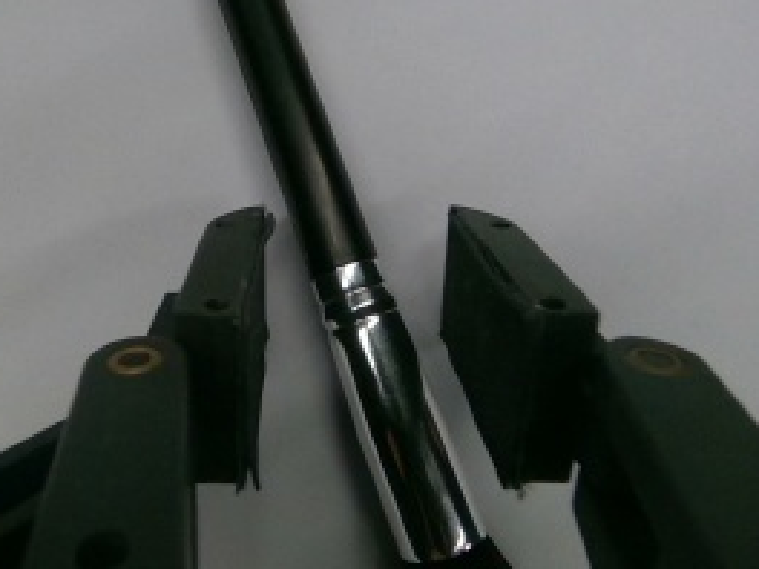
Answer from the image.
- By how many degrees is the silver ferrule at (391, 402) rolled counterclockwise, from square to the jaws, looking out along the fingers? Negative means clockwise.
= 21
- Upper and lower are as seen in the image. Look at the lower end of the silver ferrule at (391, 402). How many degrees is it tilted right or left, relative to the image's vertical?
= right by 19 deg
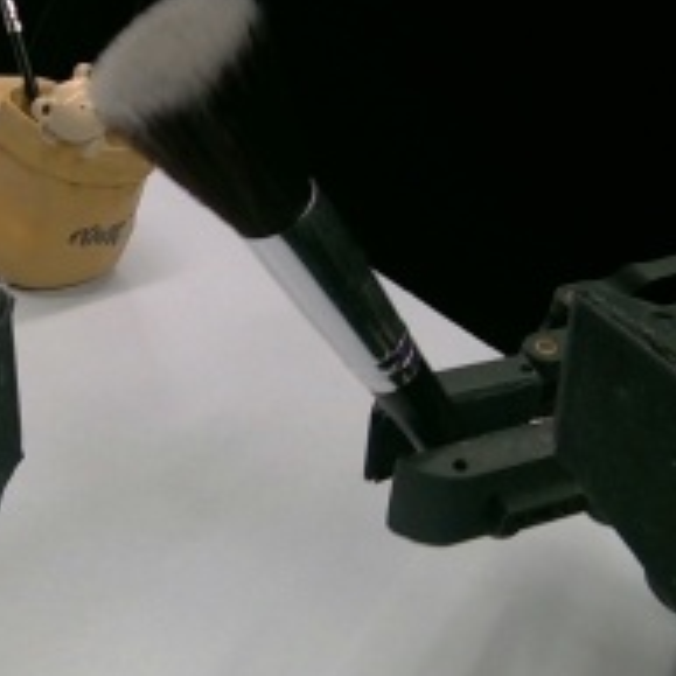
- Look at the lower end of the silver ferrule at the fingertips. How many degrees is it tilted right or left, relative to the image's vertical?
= right by 36 deg
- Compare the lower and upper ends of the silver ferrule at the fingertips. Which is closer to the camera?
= upper
